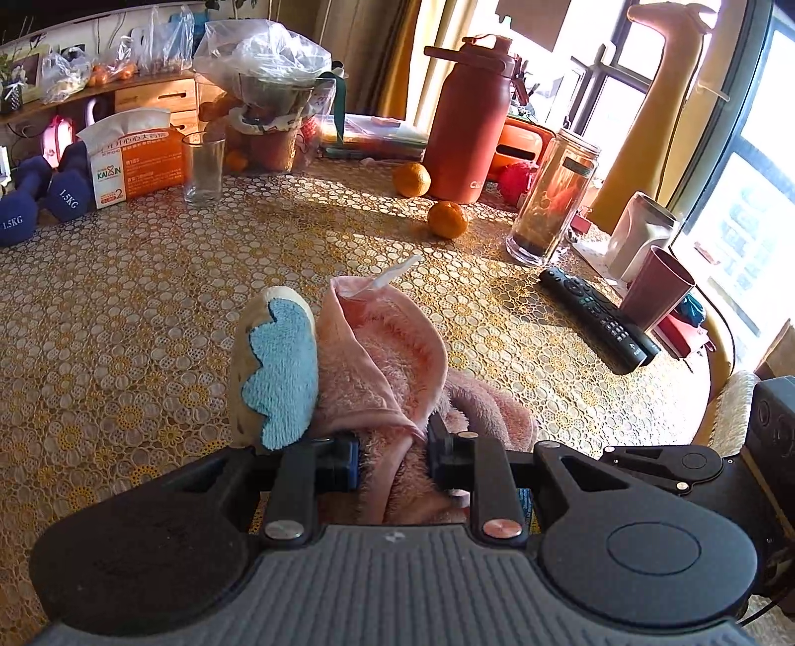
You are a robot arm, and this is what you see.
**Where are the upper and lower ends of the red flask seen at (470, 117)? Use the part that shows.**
(491, 33) and (448, 202)

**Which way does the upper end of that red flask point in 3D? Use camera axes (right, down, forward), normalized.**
(0.18, -0.75, -0.64)

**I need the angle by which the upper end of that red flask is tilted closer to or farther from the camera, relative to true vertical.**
Farther from the camera by 2 deg

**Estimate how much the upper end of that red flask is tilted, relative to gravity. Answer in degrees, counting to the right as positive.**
-5

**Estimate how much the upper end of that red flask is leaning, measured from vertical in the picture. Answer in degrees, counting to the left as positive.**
-14

